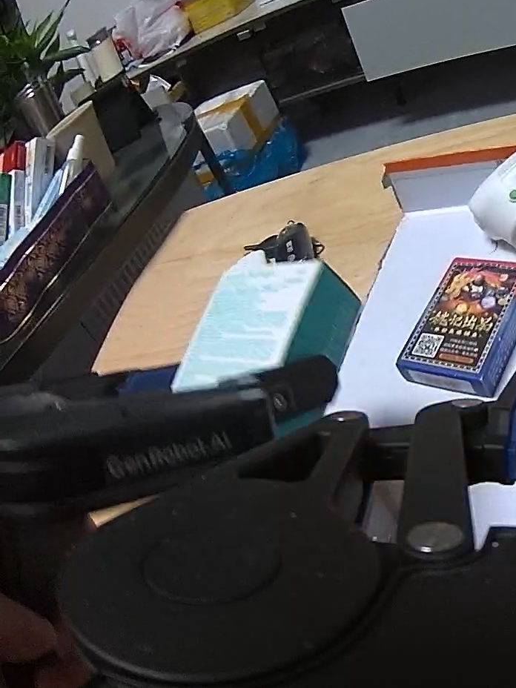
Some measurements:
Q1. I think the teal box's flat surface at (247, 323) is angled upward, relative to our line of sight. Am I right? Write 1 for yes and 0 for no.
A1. 1

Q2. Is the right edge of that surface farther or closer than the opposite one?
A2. closer

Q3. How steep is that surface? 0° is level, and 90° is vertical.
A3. 11 deg

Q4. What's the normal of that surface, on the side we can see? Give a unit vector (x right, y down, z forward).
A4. (-0.67, -0.49, -0.55)

